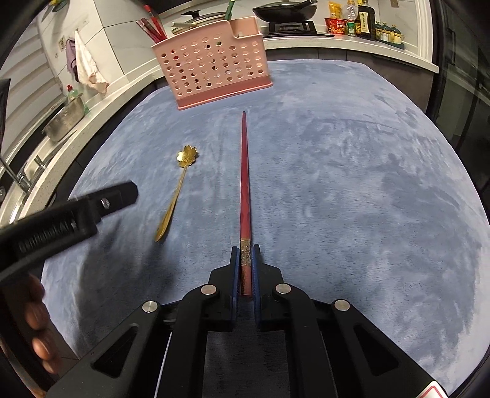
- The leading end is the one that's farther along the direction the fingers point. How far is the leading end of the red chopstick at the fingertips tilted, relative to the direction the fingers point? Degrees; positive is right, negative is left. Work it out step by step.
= Ends: upper 244,111; lower 246,296
Axis, lower to upper (right, down, forward): (-0.01, -0.75, 0.66)
Fingers: (0.01, -0.22, 0.98)
Result: -1
